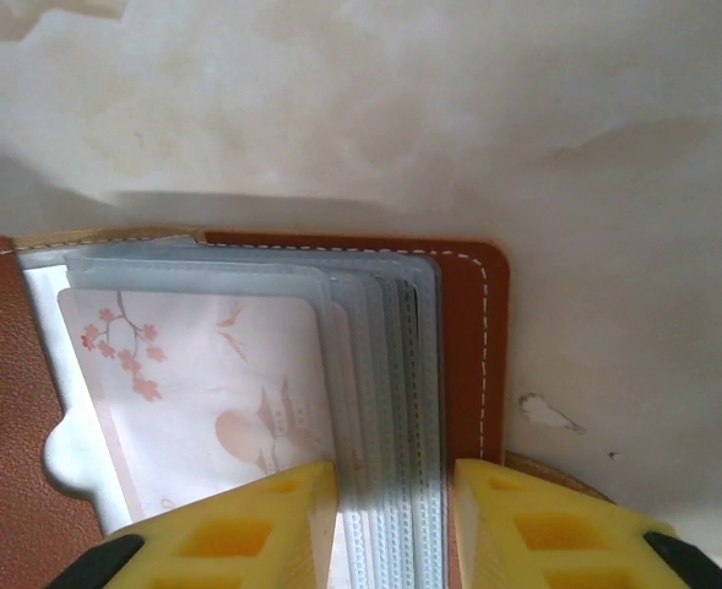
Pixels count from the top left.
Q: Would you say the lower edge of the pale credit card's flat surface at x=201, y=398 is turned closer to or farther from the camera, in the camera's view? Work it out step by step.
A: Normal (right, down, forward): [-0.35, 0.33, -0.88]
Result: farther
